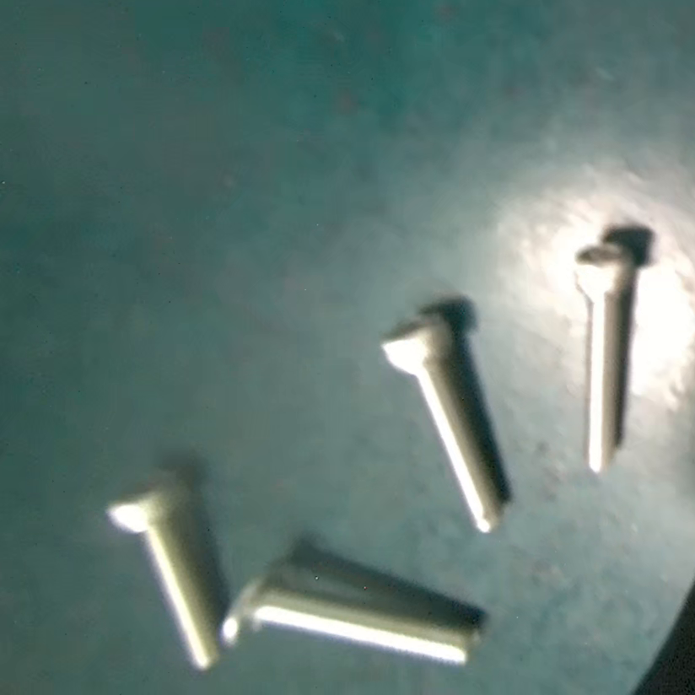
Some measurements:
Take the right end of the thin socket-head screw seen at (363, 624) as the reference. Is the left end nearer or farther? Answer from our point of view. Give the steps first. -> Ends: left (239, 595); right (473, 650)
Axis, right to left (right, down, forward): (-0.83, -0.36, 0.43)
Result: Farther.
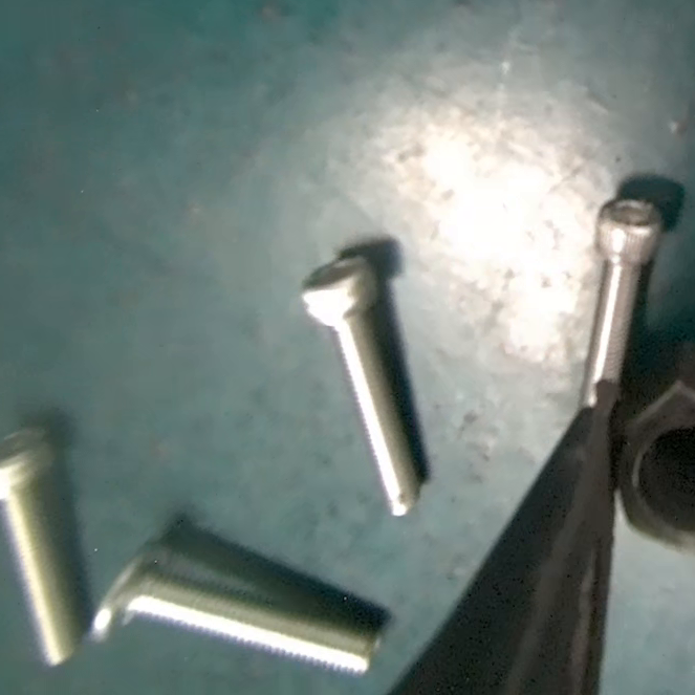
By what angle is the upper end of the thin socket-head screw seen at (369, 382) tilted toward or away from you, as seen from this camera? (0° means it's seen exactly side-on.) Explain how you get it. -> Ends: upper (331, 262); lower (410, 511)
Axis, lower to upper (right, down, forward): (-0.33, -0.84, -0.43)
Result: Toward by 29 deg.
